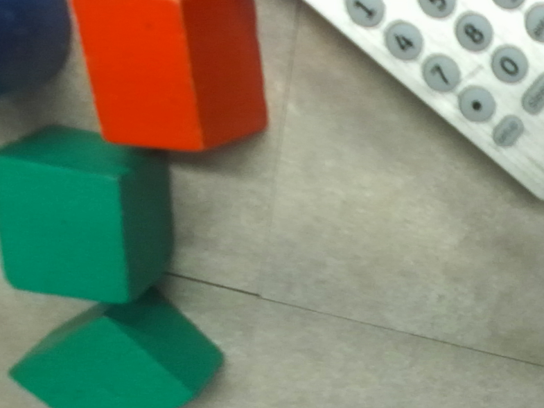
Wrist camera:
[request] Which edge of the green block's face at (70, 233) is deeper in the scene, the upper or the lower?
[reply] The lower edge
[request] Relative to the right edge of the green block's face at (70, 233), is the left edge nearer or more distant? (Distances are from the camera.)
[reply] More distant
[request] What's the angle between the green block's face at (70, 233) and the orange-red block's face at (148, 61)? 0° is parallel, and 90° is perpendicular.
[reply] 1°
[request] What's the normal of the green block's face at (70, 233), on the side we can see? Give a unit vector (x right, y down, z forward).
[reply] [-0.27, 0.37, -0.89]
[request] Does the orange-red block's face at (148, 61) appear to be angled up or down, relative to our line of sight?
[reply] Down
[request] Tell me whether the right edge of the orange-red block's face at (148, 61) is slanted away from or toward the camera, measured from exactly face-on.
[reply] Toward the camera
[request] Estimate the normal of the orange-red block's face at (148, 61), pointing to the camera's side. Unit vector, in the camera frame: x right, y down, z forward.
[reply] [-0.28, 0.38, -0.88]
